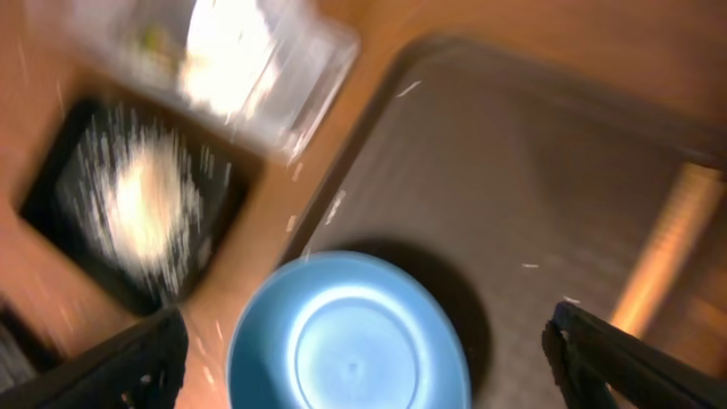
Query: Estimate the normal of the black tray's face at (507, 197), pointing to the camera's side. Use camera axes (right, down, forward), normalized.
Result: x=-0.27, y=-0.15, z=-0.95
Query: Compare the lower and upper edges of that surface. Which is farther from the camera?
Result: the upper edge
